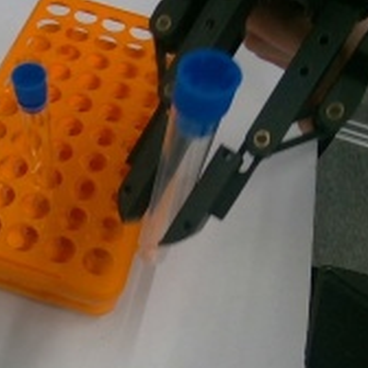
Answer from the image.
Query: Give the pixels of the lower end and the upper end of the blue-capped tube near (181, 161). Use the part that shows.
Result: (146, 260) and (218, 51)
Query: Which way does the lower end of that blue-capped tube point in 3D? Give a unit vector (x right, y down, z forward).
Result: [-0.19, 0.53, 0.83]
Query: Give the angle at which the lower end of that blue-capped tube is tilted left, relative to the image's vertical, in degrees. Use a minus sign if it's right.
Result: 19
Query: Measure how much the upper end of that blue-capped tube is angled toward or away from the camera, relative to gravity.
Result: 6 degrees toward
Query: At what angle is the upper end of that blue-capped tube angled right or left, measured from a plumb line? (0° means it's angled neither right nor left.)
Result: 3 degrees left
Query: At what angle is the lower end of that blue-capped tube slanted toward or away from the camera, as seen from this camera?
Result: 57 degrees away
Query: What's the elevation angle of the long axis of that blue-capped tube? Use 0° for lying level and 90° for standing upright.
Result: 83 degrees
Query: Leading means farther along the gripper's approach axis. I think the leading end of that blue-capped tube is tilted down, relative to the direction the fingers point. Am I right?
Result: yes
